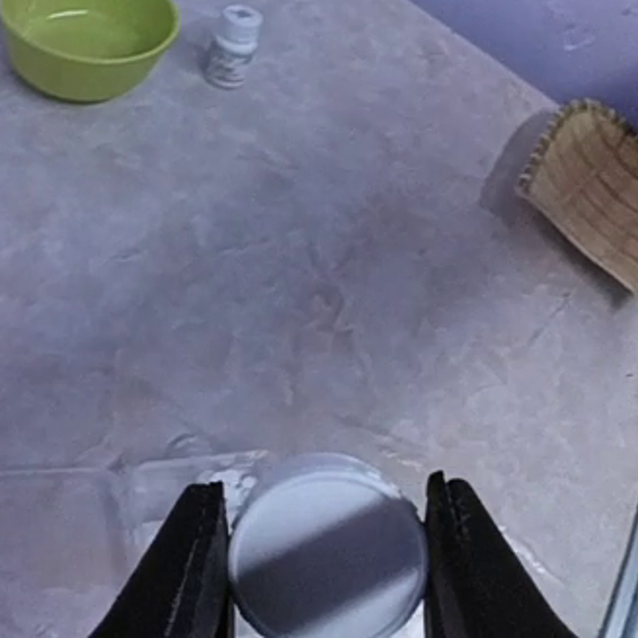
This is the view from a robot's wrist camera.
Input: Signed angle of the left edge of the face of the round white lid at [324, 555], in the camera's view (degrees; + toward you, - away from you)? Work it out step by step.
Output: Normal (right, down, forward): [0.04, -0.16, -0.99]
Result: 3
